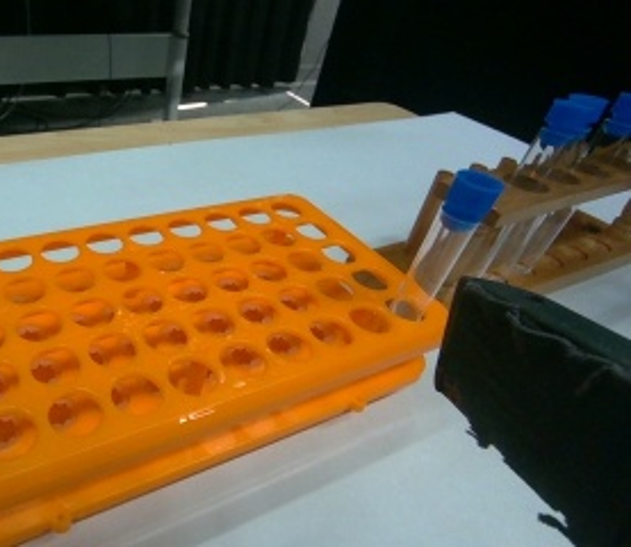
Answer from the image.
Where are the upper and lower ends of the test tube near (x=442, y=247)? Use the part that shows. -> (x=484, y=172) and (x=402, y=317)
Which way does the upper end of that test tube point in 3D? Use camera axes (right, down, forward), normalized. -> x=0.24, y=-0.72, z=-0.65
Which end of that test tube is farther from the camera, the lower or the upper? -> lower
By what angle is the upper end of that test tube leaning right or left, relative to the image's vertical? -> right by 29°
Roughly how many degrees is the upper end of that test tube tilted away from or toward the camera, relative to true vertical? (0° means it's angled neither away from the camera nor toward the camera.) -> toward by 7°
